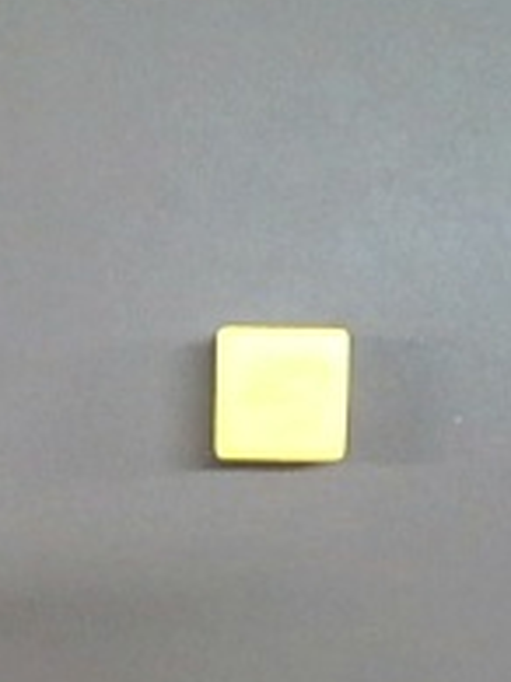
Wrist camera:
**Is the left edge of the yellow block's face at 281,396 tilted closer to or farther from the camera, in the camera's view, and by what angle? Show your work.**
Normal (right, down, forward): [0.02, -0.03, -1.00]
Result: Closer to the camera by 2 degrees.

